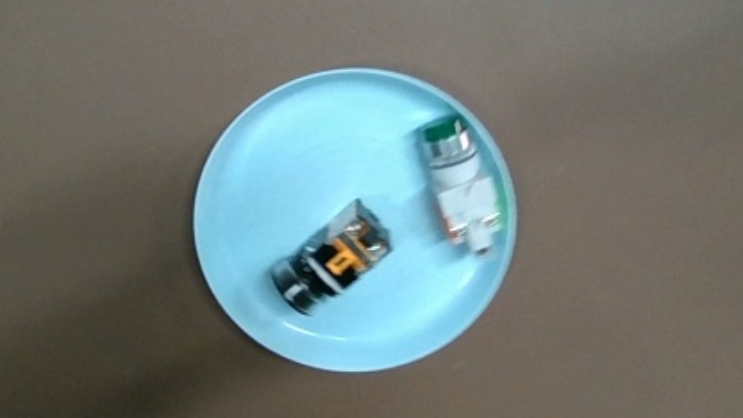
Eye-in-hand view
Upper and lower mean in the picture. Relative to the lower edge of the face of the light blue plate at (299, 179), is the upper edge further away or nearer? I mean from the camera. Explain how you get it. Normal (right, down, forward): (0.06, 0.30, -0.95)
Result: nearer
